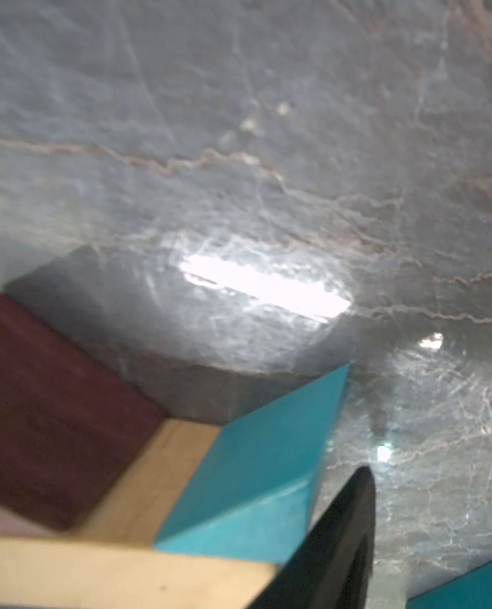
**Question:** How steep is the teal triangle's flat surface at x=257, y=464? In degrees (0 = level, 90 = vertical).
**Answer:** 87 degrees

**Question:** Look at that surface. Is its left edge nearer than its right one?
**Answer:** No

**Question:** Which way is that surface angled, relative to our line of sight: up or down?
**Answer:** Up

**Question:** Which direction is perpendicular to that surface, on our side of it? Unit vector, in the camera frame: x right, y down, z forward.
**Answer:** x=-0.61, y=-0.75, z=-0.25

